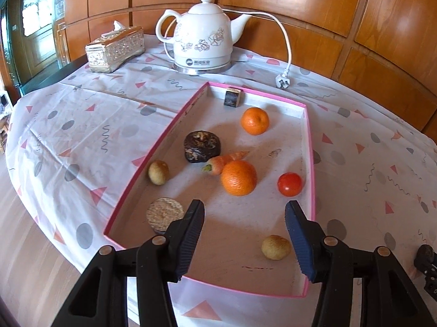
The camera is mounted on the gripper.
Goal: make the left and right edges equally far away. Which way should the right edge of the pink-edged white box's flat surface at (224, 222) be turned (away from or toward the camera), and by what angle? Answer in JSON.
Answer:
{"turn": "toward", "degrees": 4}
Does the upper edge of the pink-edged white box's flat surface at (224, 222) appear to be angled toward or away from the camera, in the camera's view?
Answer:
away
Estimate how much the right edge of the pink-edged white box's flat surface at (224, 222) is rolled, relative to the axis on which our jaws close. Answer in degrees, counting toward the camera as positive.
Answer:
-8
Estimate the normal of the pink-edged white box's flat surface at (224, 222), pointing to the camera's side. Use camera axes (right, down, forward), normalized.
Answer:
[0.05, -0.62, -0.78]
